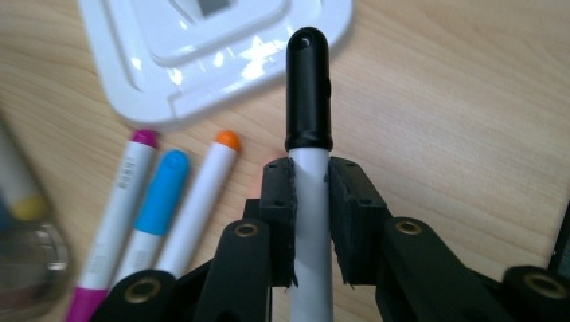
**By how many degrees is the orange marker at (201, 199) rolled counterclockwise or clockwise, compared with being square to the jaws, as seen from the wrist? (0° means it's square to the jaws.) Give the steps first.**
Ends: upper (232, 132); lower (167, 274)
Axis, lower to upper (right, down, forward): [0.37, -0.91, 0.19]
Fingers: [-0.01, -0.31, 0.95]
Result: 25° clockwise

